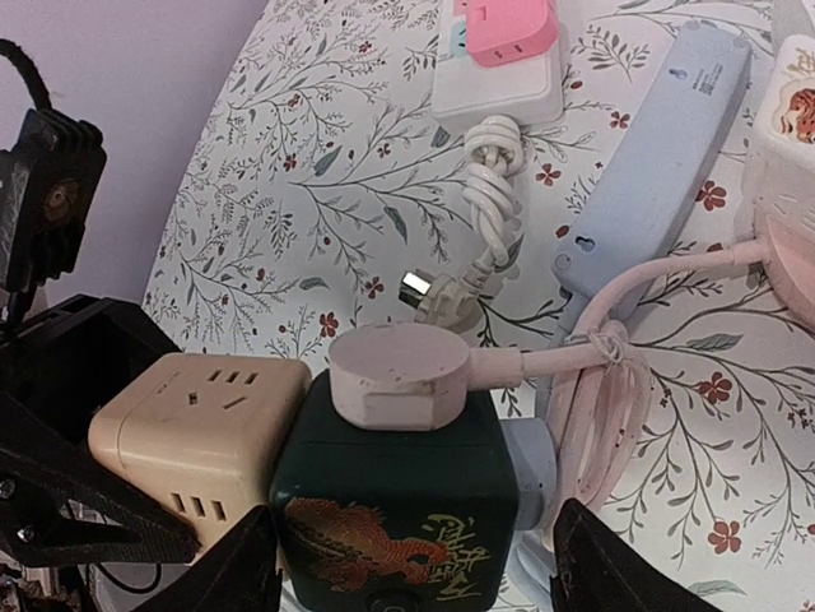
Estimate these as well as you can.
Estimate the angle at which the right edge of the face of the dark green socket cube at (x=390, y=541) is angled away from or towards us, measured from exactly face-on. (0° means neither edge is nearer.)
Towards by 4 degrees.
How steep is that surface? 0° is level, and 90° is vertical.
42 degrees.
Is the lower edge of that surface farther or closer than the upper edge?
Farther.
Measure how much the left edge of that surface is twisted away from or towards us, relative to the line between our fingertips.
Away by 1 degree.
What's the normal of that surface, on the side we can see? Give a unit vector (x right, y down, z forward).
x=-0.01, y=0.30, z=-0.95
